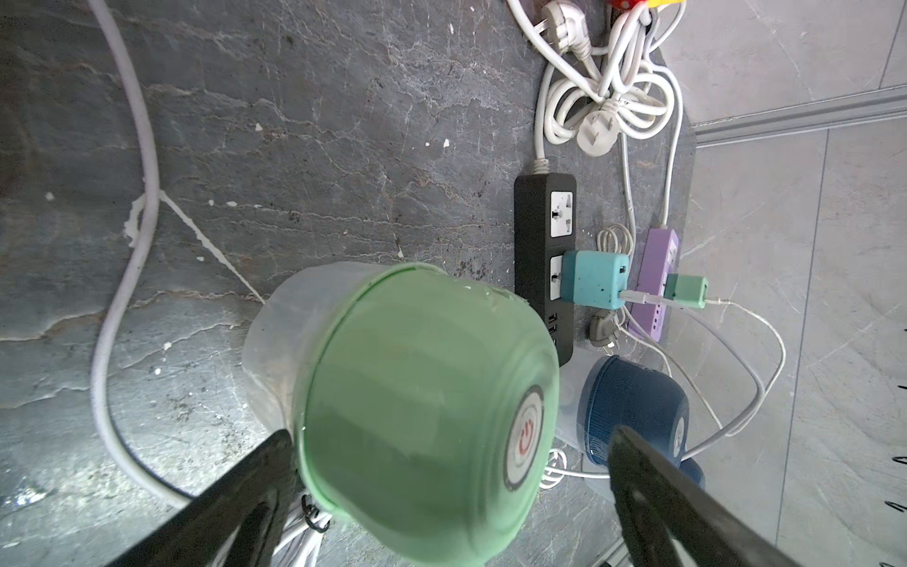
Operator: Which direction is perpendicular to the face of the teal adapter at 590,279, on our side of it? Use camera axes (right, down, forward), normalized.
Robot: x=-0.74, y=0.17, z=-0.66
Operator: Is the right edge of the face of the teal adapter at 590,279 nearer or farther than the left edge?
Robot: Nearer.
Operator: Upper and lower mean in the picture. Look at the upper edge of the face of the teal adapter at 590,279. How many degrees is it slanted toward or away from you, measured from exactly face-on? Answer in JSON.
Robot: {"direction": "toward", "degrees": 10}
